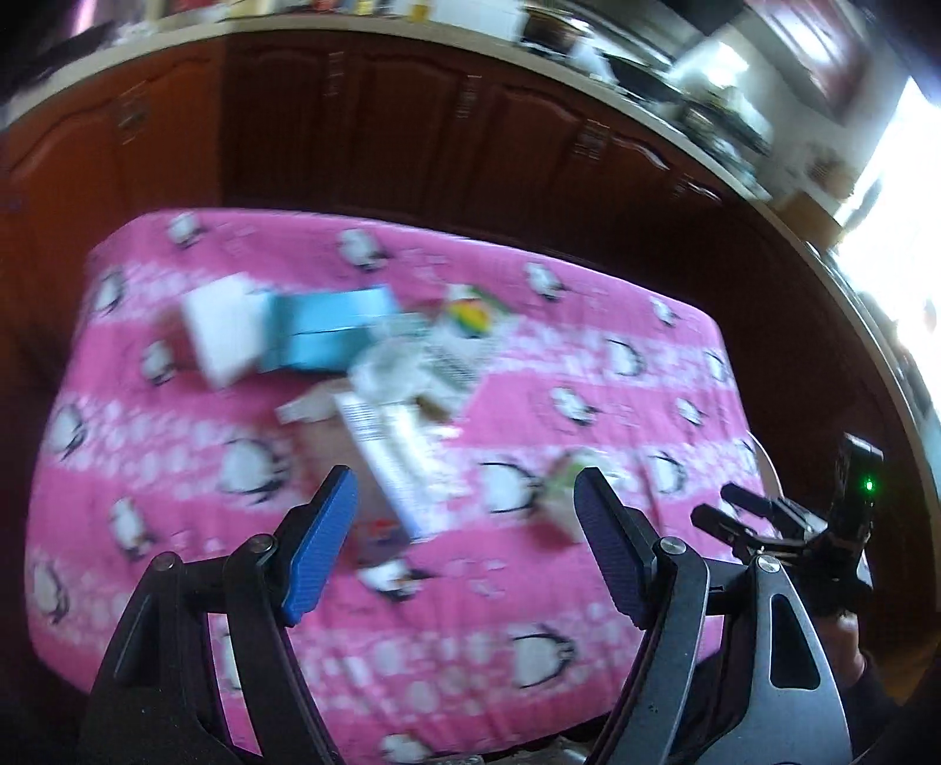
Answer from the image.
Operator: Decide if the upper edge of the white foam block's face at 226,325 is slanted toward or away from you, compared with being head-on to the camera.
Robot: Away
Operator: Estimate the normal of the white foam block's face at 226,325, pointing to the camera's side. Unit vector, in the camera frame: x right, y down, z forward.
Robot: x=0.41, y=-0.41, z=-0.81
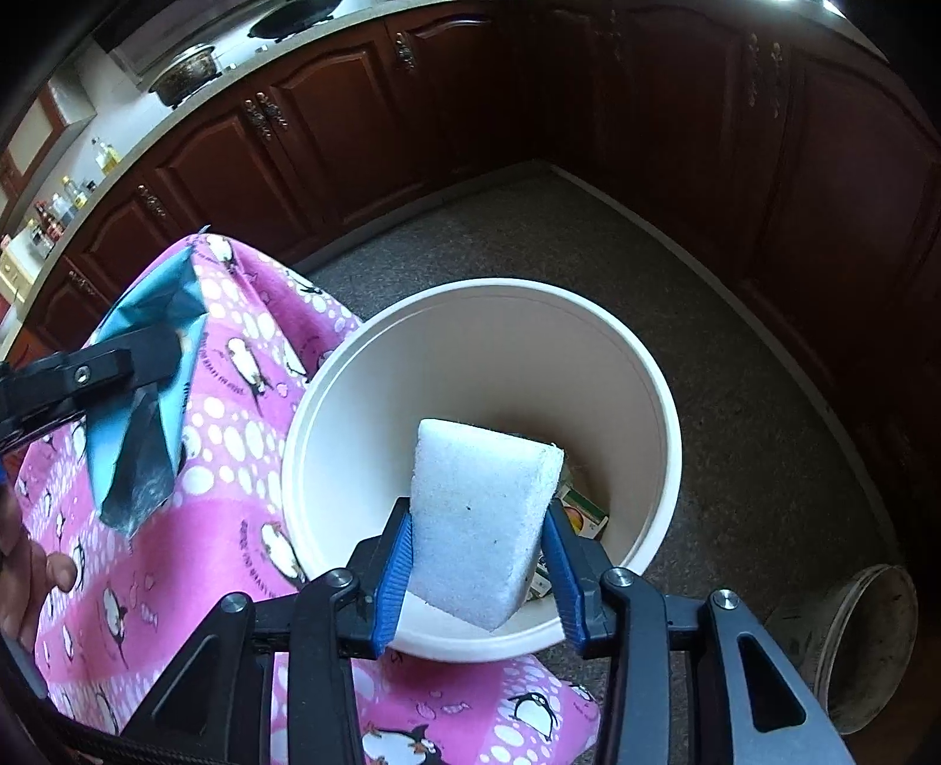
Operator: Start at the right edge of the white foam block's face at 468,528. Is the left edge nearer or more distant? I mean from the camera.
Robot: More distant
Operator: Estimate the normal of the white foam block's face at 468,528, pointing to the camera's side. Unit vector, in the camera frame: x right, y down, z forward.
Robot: x=-0.40, y=-0.15, z=-0.90
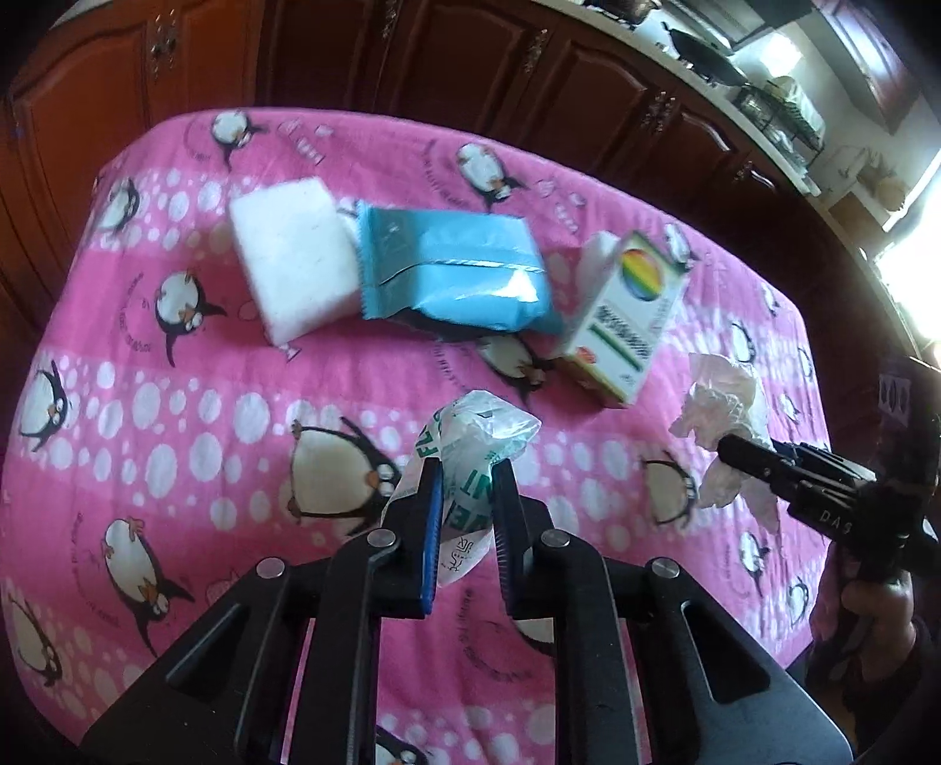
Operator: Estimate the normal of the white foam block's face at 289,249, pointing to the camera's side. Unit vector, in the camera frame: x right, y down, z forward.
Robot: x=0.40, y=-0.31, z=-0.86
